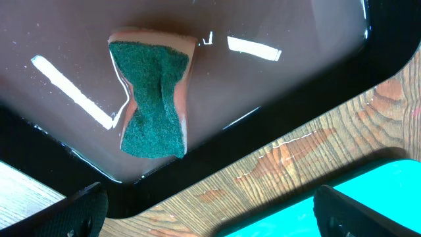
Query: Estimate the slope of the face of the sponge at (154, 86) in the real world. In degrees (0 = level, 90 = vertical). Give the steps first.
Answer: Normal (right, down, forward): [0.06, 0.52, -0.85]
Up: [0.14, 0.56, -0.82]
Result: 5°
